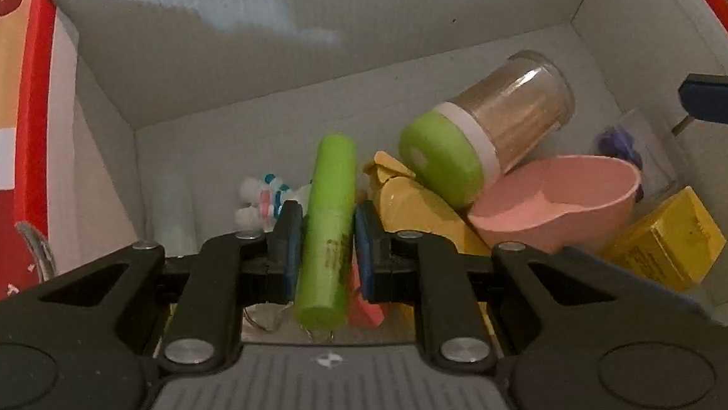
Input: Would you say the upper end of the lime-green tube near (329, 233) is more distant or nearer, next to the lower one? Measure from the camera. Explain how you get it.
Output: Ends: upper (338, 133); lower (319, 332)
Axis, lower to upper (right, down, forward): (0.03, -0.81, 0.59)
Result: More distant
